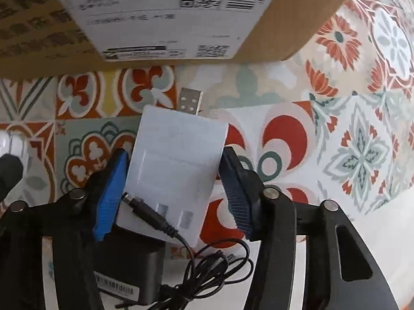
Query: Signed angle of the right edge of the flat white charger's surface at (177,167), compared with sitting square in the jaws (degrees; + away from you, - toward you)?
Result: -3
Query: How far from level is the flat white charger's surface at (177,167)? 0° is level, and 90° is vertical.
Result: 3°
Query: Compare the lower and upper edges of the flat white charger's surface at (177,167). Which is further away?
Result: The lower edge
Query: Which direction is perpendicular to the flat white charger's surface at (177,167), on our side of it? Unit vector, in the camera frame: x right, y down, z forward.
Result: x=0.10, y=0.08, z=-0.99
